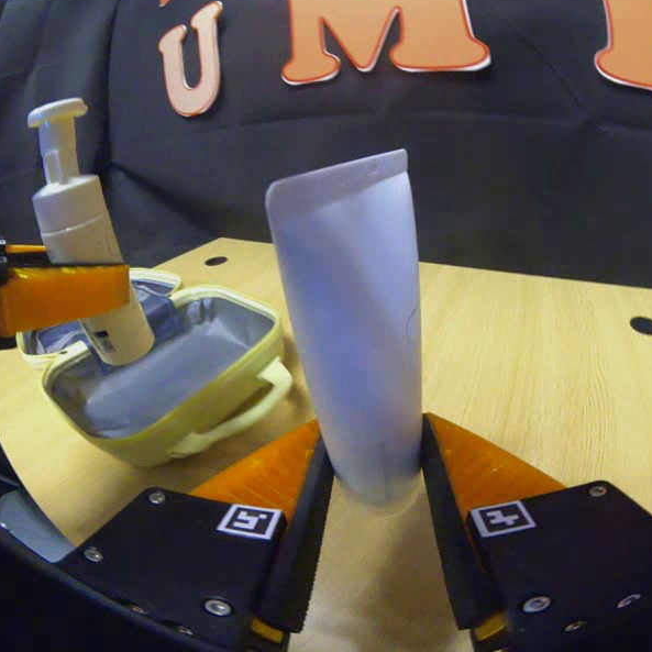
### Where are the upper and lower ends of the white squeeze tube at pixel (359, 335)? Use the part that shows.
(334, 155) and (389, 512)

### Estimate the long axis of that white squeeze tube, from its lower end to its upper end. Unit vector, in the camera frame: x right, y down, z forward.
[-0.15, -0.88, -0.45]

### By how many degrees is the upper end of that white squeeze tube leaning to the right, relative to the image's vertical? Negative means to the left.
-9

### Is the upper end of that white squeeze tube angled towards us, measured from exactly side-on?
Yes

